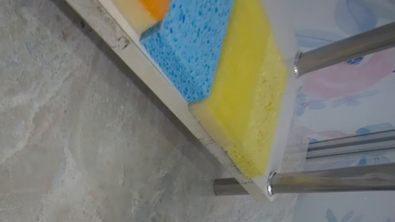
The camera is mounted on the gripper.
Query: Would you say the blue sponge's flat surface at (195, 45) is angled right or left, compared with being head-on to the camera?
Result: right
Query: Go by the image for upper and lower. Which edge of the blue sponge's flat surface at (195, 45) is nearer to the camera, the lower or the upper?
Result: the lower edge
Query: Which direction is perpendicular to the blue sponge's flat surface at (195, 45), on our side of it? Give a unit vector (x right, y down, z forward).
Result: x=0.89, y=-0.16, z=-0.44
